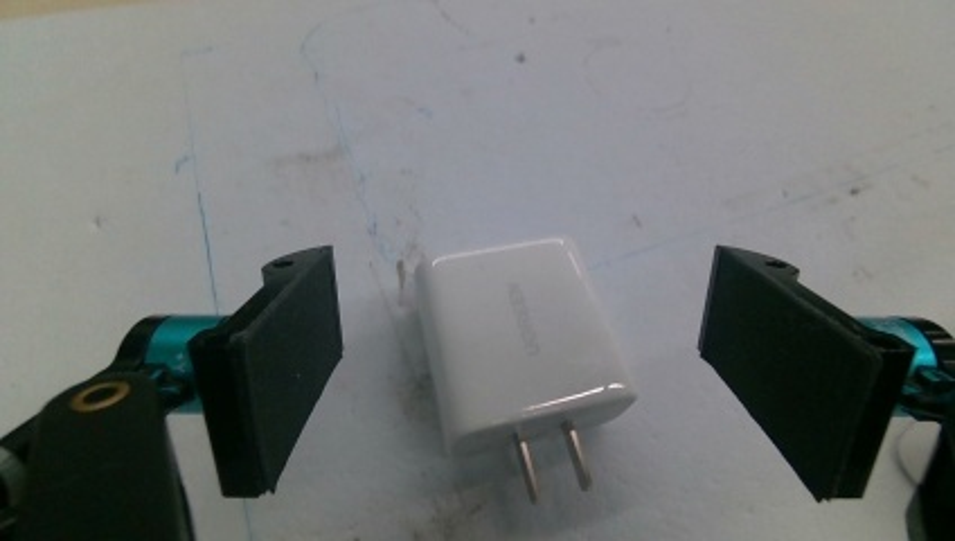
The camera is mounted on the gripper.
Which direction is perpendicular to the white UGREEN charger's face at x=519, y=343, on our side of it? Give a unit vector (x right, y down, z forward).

(0.05, -0.54, -0.84)

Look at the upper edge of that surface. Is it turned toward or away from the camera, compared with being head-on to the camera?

Away

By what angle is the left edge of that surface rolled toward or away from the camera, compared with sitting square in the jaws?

Toward by 3 deg

